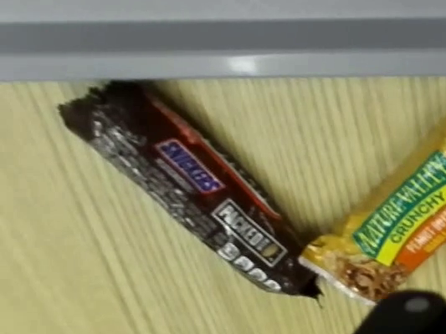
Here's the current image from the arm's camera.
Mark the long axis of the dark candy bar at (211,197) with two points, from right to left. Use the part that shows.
(317,293) and (89,85)

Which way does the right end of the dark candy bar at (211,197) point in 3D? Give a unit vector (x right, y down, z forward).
x=0.68, y=0.73, z=0.09

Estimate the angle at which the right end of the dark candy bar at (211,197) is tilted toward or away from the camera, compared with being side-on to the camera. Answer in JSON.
{"direction": "away", "degrees": 7}

